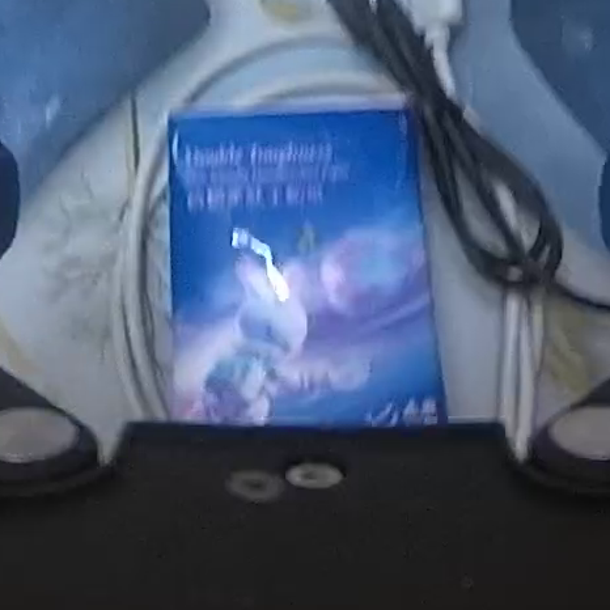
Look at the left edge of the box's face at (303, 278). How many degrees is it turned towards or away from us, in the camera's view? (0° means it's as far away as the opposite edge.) 2° away
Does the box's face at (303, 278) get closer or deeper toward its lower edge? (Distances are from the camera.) closer
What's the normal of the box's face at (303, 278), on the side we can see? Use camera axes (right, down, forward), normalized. [-0.04, -0.15, -0.99]
